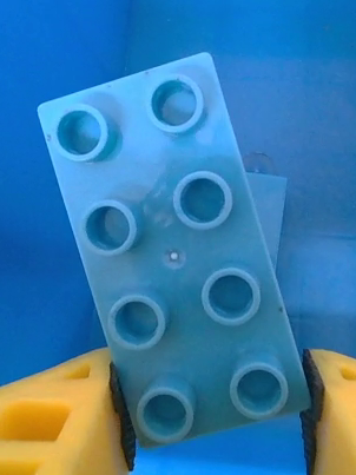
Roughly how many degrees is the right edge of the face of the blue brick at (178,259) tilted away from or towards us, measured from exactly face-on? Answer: Towards by 6°
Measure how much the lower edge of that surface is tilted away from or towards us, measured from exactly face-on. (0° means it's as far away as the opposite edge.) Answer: Away by 10°
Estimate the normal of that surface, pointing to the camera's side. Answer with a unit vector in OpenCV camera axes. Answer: x=-0.10, y=0.12, z=-0.99
